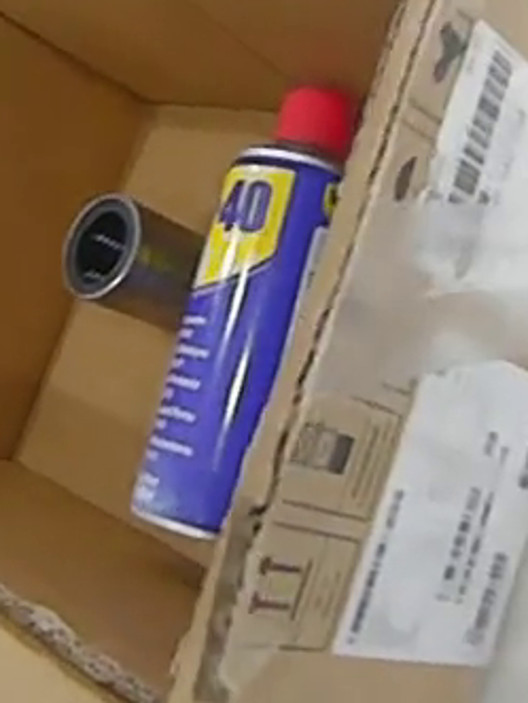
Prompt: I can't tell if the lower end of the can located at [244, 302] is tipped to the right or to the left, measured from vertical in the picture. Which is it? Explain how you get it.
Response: Ends: lower [166, 529]; upper [318, 87]
Result: left

